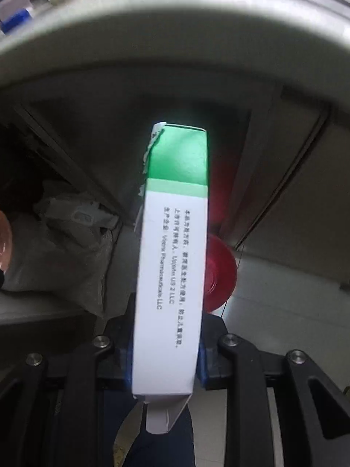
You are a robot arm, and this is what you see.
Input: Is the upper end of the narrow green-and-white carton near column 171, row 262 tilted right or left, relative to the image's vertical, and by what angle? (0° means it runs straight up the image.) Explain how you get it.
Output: Ends: upper column 176, row 125; lower column 164, row 399
Result: 3° right.
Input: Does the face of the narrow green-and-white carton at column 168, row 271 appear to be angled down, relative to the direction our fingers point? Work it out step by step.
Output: Normal (right, down, forward): x=0.13, y=-0.18, z=-0.97
Fingers: x=-0.05, y=-0.22, z=0.97
Result: No.
